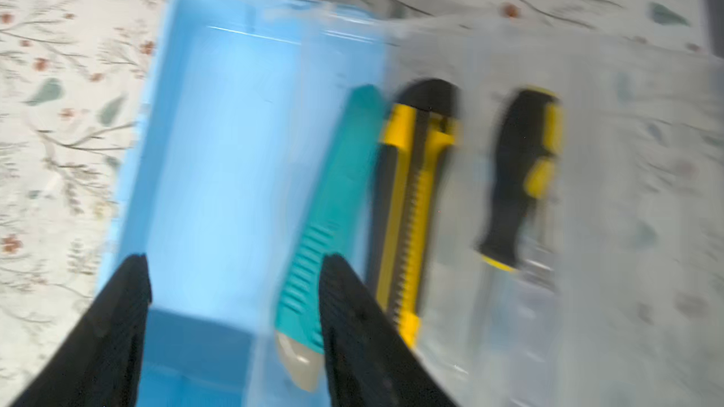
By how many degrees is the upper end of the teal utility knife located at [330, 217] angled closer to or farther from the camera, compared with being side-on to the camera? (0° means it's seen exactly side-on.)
farther by 2°
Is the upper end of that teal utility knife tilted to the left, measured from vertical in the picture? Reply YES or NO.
NO
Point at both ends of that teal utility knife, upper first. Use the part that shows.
[374, 86] and [276, 372]
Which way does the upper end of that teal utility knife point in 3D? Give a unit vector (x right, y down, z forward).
x=0.36, y=-0.93, z=0.10
